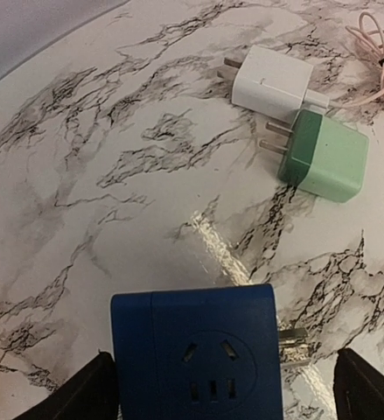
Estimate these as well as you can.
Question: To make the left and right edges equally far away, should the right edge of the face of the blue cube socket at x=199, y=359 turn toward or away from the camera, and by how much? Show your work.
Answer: Normal (right, down, forward): x=-0.09, y=-0.28, z=-0.96
Result: Turn it 4 deg away from the camera

